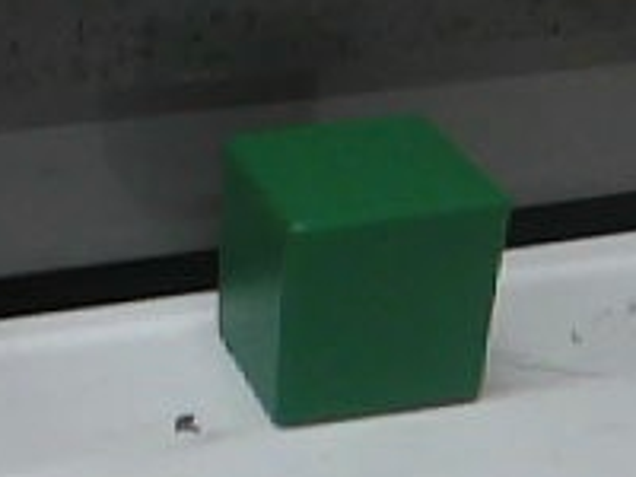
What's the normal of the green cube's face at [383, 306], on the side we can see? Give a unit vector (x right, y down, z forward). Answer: (0.31, 0.42, -0.85)
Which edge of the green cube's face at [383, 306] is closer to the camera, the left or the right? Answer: The left edge
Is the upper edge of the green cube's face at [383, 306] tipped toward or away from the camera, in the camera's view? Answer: Toward the camera
